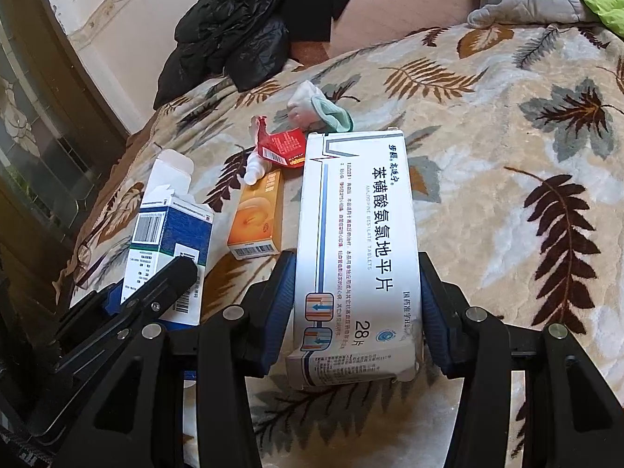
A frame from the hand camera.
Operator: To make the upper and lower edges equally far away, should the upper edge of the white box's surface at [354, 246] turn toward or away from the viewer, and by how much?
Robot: Turn it 20° toward the viewer.
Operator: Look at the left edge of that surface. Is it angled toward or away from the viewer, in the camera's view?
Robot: Away.
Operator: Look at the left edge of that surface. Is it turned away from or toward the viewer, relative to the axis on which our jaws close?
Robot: Away.
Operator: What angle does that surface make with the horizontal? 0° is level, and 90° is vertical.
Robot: 15°.
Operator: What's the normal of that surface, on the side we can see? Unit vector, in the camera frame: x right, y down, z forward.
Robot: (-0.29, -0.39, -0.87)
